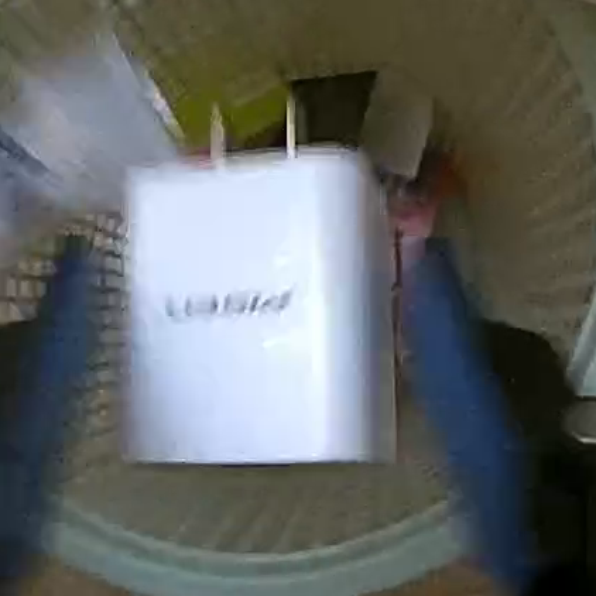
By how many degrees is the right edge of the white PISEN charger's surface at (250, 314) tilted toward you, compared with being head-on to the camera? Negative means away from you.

-7

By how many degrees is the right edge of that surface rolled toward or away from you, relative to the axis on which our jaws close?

7 degrees away from me

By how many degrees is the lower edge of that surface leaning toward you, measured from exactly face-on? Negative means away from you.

6

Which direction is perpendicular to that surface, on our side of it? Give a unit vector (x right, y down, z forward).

[0.17, -0.13, -0.98]

